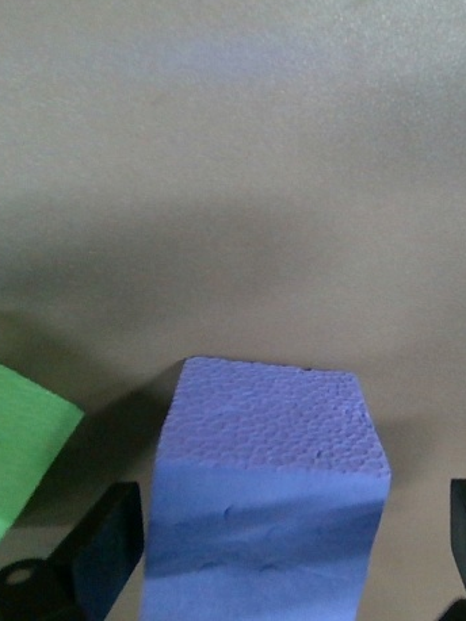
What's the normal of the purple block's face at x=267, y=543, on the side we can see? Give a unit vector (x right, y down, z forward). [-0.06, 0.31, -0.95]
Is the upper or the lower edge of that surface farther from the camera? Lower.
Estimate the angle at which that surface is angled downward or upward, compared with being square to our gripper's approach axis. 10° down.
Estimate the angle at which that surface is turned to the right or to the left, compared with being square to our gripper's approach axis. 6° right.
